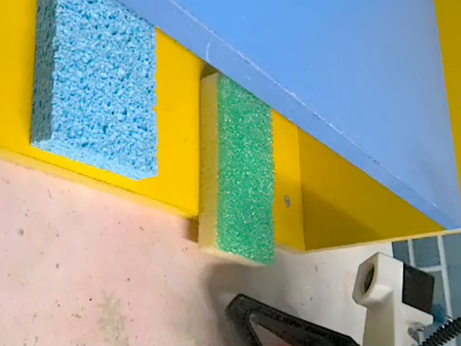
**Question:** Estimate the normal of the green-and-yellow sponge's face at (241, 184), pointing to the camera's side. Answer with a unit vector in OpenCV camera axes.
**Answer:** x=0.80, y=-0.17, z=-0.58

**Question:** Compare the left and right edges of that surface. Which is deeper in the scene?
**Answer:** Right

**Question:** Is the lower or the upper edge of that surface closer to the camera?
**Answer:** Lower

